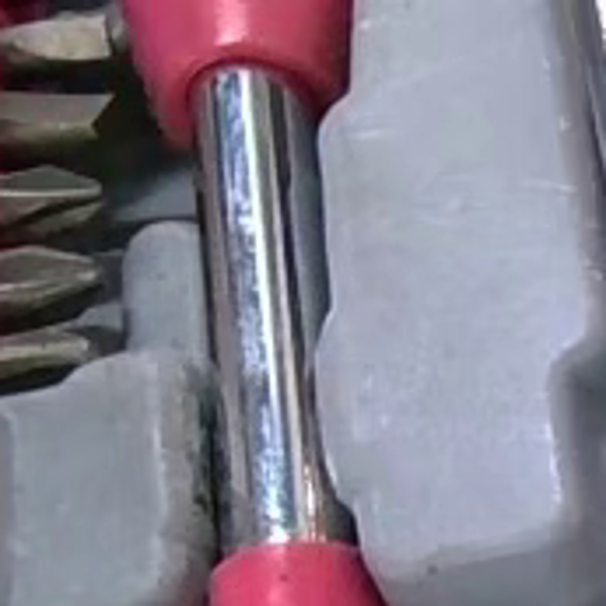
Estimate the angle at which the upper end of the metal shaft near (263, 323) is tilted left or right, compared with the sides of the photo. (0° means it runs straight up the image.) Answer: 4° left
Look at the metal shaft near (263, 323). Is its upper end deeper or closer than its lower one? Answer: deeper
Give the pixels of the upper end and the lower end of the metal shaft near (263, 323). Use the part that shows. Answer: (246, 69) and (278, 552)
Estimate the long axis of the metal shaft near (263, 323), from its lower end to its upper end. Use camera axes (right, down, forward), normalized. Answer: [0.01, -0.80, 0.60]
